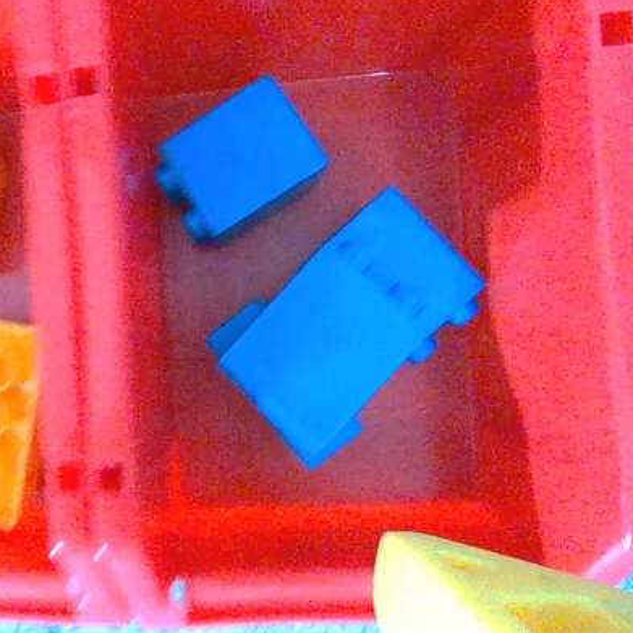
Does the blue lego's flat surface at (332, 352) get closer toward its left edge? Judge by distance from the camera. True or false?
true
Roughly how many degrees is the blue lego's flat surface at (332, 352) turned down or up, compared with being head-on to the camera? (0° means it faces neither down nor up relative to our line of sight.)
down by 3°
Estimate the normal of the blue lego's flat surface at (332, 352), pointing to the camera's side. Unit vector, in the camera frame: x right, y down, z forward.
x=0.13, y=0.00, z=-0.99
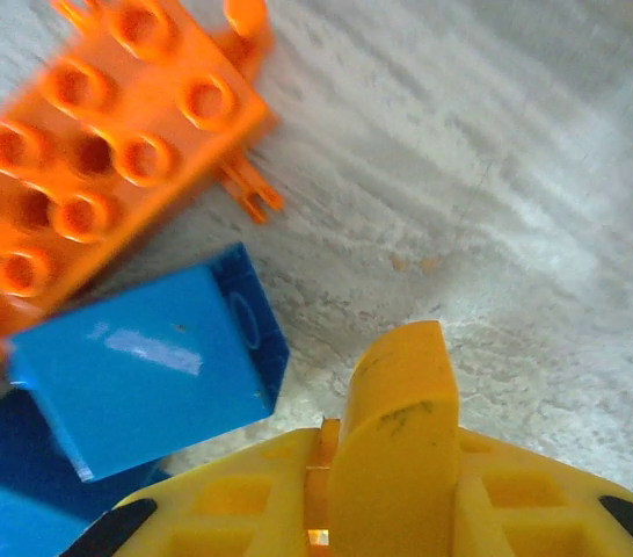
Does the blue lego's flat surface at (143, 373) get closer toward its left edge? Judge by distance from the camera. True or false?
false
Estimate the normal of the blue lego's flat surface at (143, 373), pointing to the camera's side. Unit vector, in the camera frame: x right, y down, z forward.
x=-0.08, y=0.15, z=-0.99
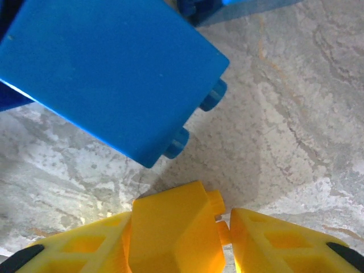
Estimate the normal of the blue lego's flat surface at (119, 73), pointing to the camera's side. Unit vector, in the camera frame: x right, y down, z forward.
x=0.16, y=0.28, z=-0.95
